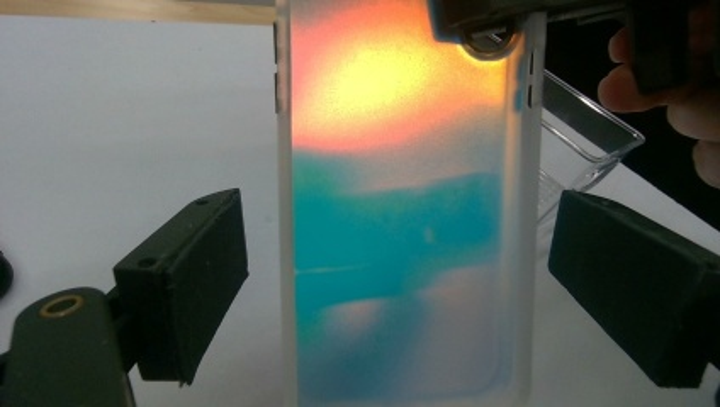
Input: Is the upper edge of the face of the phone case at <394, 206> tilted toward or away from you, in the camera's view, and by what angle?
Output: 3 degrees toward
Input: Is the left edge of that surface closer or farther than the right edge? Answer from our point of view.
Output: Closer
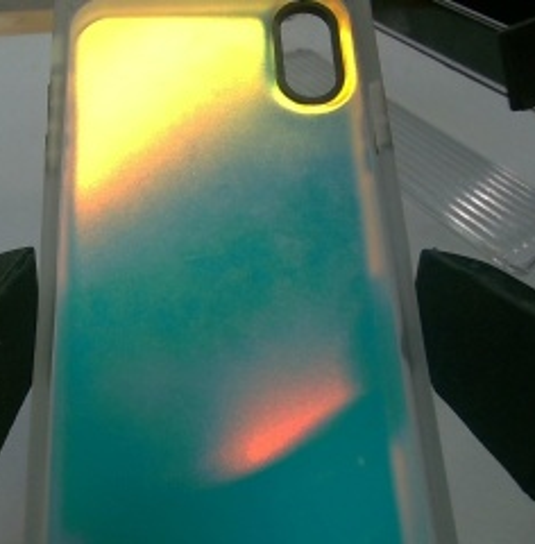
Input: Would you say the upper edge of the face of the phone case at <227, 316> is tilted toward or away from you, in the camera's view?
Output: Away
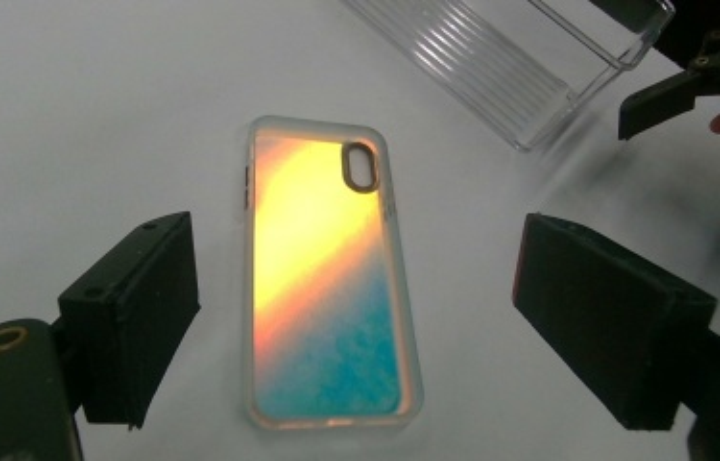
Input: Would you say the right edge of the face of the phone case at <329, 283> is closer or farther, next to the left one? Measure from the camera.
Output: Farther
